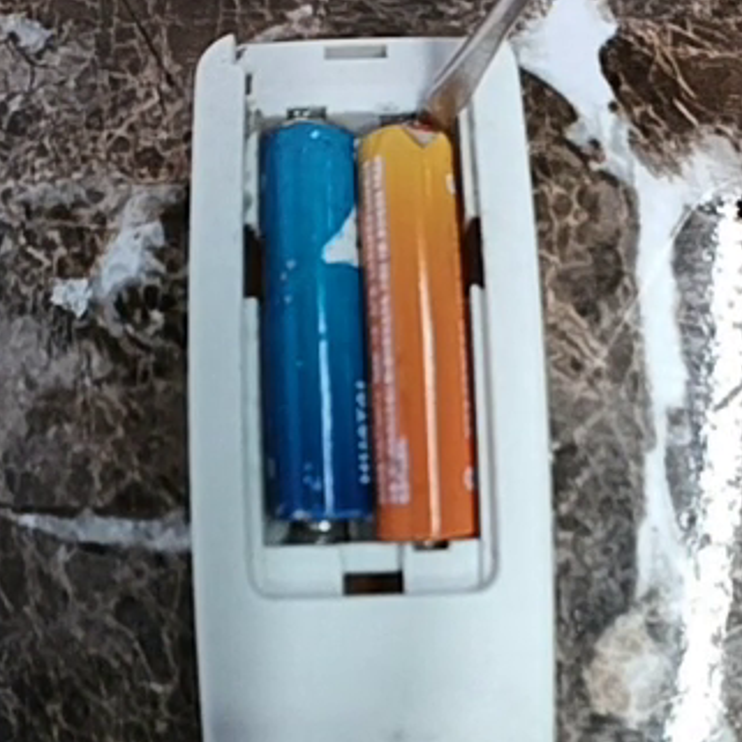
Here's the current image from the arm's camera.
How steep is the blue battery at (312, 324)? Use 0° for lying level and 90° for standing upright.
0 deg
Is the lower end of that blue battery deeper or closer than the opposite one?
Closer
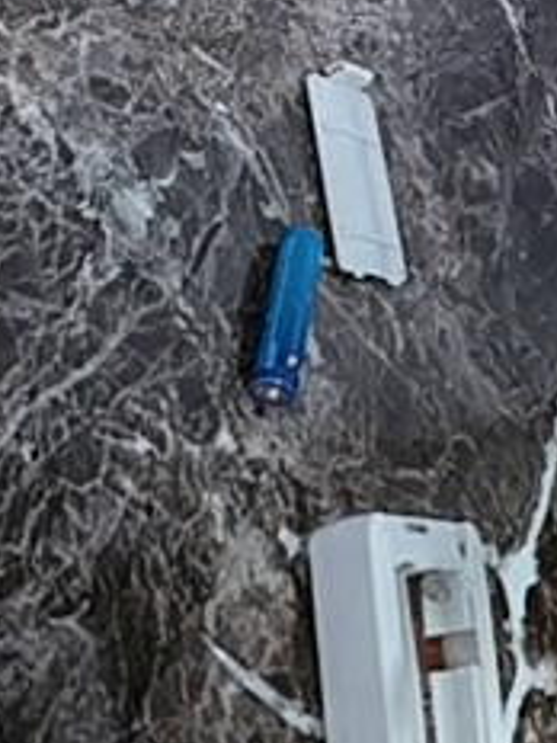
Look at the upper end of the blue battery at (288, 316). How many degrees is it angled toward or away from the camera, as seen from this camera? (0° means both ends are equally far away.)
35 deg away
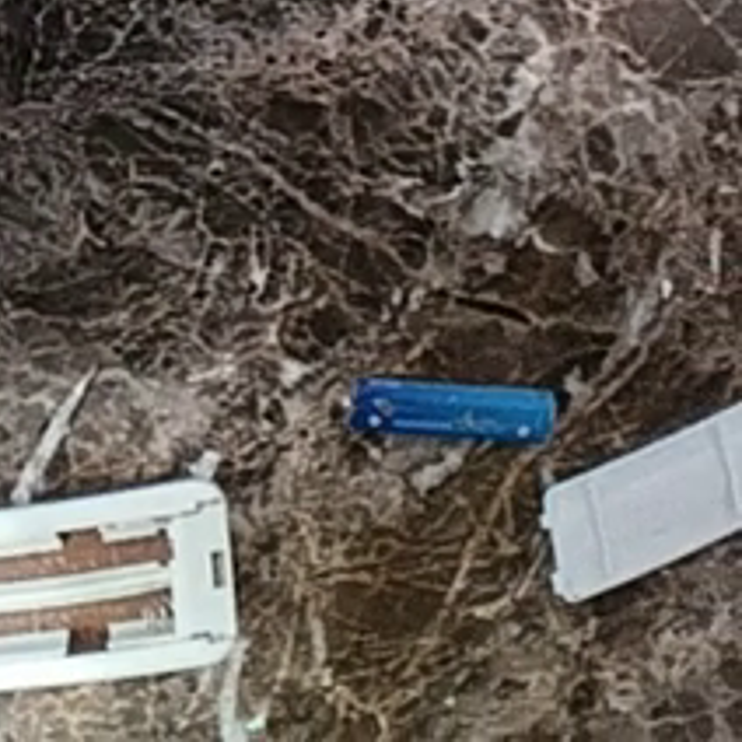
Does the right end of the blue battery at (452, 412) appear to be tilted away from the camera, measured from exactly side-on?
Yes
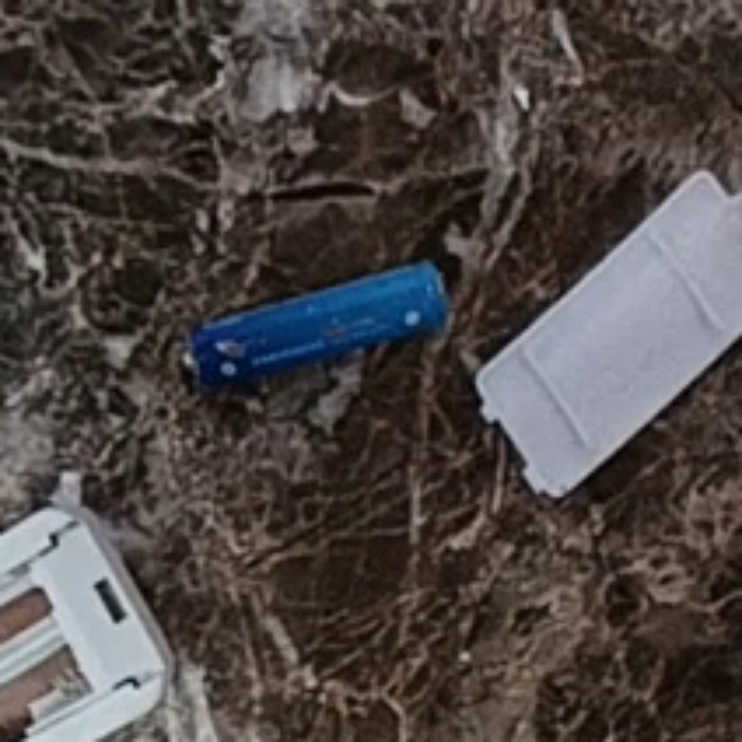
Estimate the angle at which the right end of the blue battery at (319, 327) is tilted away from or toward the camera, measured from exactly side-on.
4 deg away
